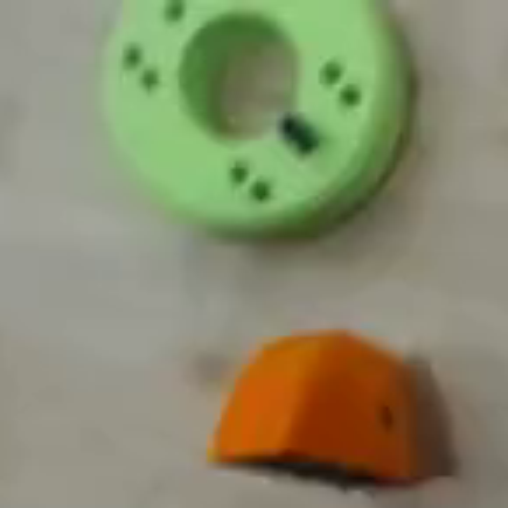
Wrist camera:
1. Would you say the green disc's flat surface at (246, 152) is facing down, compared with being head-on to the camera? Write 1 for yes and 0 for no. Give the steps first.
Normal (right, down, forward): (-0.44, -0.25, -0.86)
Result: 0
